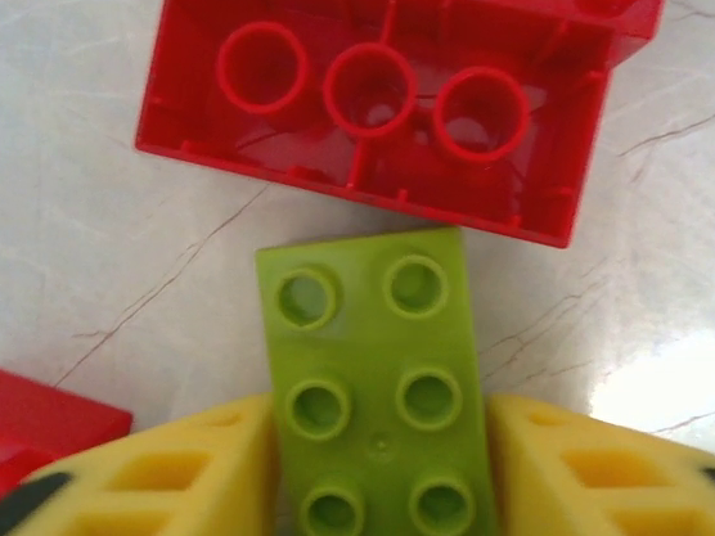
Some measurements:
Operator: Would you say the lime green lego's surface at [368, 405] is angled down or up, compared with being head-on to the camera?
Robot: Down.
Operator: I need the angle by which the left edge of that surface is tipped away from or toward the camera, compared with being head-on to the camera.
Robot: Away from the camera by 6°.
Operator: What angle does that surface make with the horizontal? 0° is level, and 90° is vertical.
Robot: 1°.
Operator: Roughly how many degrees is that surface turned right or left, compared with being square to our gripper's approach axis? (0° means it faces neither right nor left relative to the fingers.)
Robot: Left by 5°.
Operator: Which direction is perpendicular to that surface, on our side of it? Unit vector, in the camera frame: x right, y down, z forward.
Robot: (-0.12, 0.12, -0.99)
